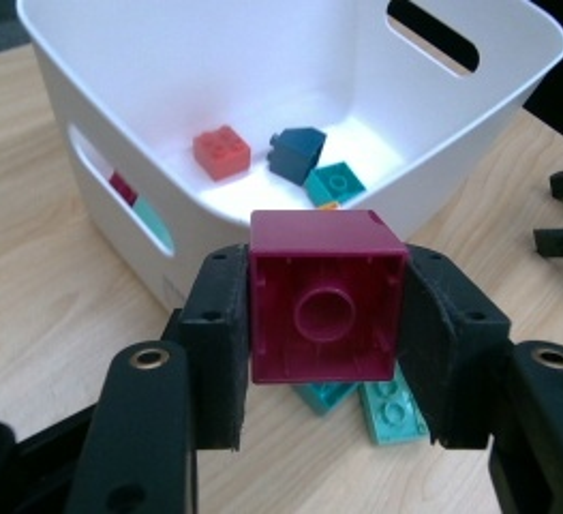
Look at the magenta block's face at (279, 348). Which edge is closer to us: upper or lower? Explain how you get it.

Normal (right, down, forward): x=0.04, y=0.19, z=-0.98
Result: The upper edge

